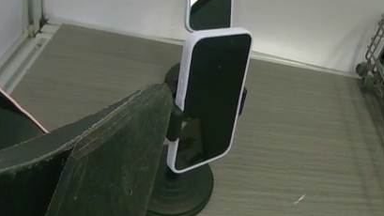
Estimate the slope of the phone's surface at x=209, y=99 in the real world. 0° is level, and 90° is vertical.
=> 79 degrees
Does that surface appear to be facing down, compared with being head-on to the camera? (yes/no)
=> Yes
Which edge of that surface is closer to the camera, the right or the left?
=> The left edge
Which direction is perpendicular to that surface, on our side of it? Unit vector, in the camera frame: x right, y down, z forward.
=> x=0.52, y=0.51, z=-0.69
